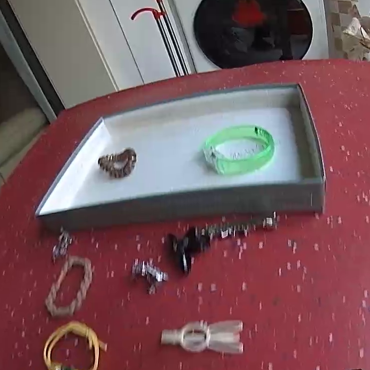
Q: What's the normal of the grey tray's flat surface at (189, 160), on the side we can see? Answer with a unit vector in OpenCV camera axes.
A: [-0.30, -0.75, -0.59]
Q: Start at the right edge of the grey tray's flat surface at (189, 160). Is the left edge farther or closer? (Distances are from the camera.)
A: Farther.
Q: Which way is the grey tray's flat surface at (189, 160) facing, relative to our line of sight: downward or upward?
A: Up.
